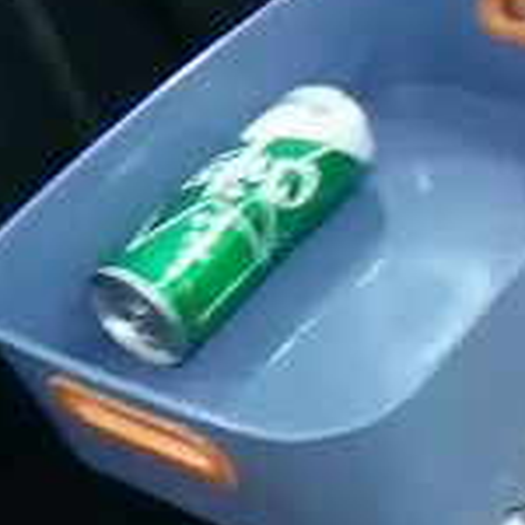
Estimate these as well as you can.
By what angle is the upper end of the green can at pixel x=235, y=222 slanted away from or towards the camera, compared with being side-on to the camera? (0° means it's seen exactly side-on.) Away by 26°
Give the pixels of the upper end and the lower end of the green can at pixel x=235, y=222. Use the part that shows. x=357, y=105 and x=118, y=346
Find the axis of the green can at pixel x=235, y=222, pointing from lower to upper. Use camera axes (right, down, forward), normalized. [0.62, -0.66, 0.42]
